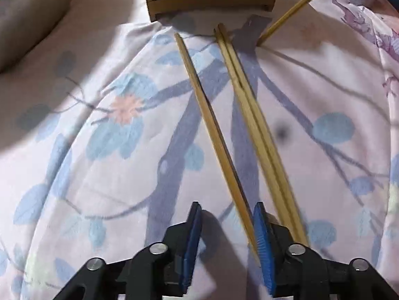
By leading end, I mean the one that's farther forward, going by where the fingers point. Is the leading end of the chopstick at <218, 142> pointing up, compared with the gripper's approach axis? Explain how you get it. Ends: upper <177, 32>; lower <260, 253>
Axis, lower to upper (right, down, forward): x=-0.30, y=-0.89, z=0.35
Fingers: x=0.12, y=-0.24, z=0.96
Result: Yes.
